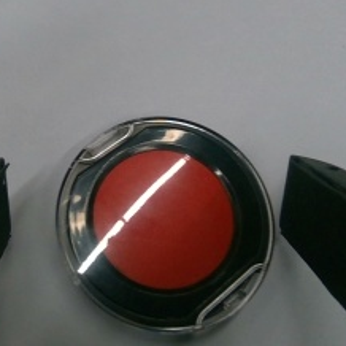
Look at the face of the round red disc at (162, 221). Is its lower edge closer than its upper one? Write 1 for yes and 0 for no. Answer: 1
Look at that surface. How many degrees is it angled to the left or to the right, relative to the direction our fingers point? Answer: 2° right
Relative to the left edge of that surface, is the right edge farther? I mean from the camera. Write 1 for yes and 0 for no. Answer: 1
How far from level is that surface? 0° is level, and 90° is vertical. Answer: 1°
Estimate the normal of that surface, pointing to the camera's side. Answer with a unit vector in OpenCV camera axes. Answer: (0.19, -0.33, -0.93)
